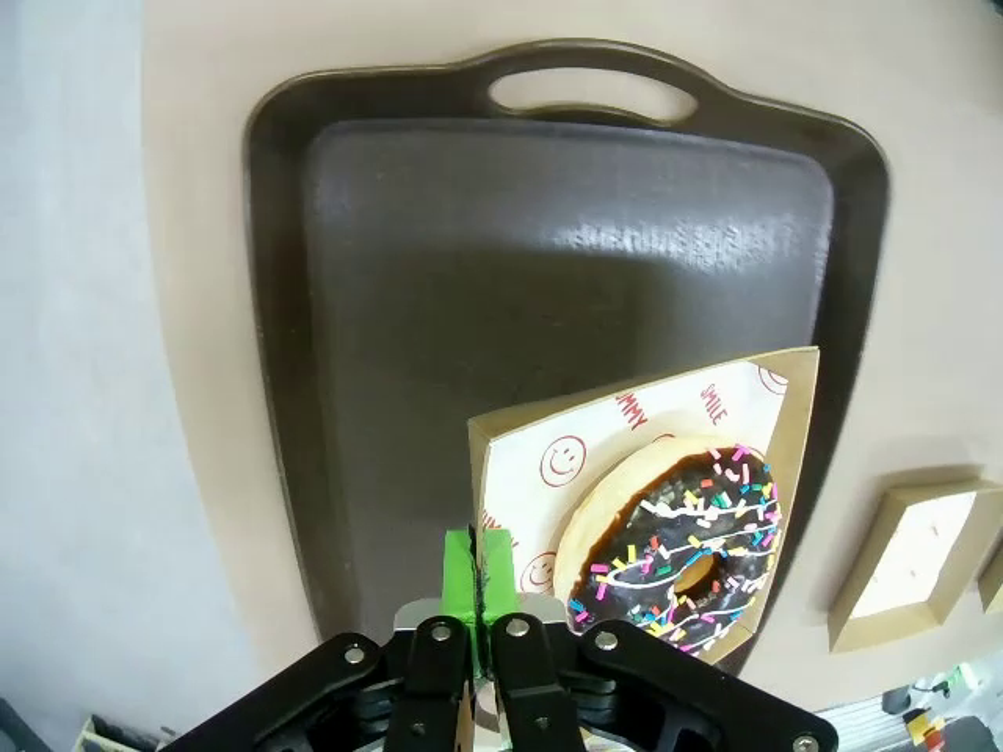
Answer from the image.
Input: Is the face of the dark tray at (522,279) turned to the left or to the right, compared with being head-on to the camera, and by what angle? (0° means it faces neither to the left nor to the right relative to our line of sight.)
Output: Right by 5 degrees
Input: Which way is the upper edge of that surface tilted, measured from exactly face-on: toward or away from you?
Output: Toward
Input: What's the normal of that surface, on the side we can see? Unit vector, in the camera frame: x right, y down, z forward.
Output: [0.04, 0.41, -0.91]
